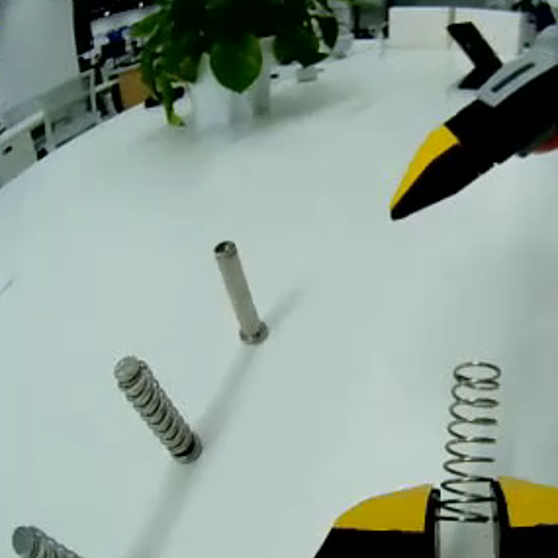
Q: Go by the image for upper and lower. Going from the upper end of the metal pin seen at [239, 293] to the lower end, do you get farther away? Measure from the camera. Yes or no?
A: yes
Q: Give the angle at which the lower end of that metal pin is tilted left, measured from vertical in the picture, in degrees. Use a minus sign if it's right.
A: -19
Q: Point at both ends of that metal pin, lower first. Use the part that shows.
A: [257, 343] and [222, 242]
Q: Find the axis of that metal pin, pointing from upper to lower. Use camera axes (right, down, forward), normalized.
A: [0.22, 0.78, 0.58]
